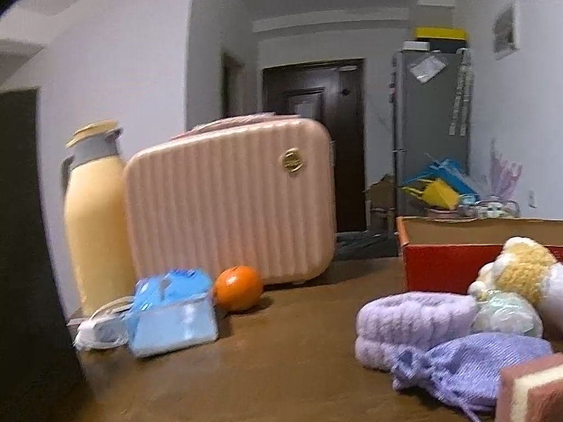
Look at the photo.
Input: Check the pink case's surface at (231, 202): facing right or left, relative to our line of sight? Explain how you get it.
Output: Normal (right, down, forward): x=-0.11, y=0.12, z=-0.99
Result: left
